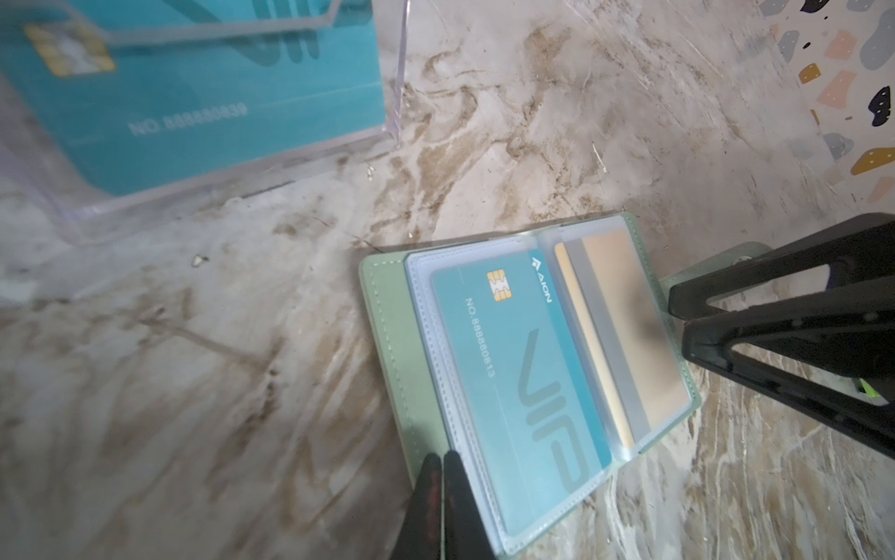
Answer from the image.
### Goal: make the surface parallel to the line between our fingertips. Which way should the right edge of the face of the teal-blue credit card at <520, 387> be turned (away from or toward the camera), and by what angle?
turn it toward the camera by 23°

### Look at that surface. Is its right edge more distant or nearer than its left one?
more distant

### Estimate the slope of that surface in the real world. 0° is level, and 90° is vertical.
1°

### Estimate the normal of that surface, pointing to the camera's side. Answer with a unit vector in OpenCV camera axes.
[0.42, -0.29, -0.86]

